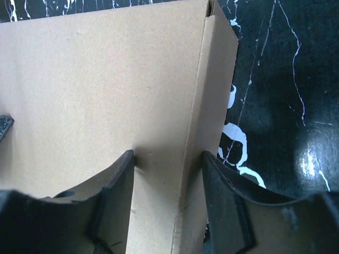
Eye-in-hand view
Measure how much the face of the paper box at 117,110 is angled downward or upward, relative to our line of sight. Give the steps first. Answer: Normal (right, down, forward): [-0.50, 0.08, -0.86]
Result: down by 1 degree
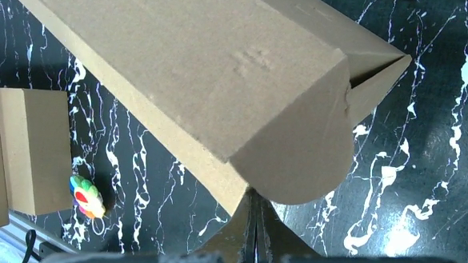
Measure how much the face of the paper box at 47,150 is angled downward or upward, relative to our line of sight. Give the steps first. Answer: Normal (right, down, forward): [0.86, 0.07, -0.51]
Result: down by 6 degrees
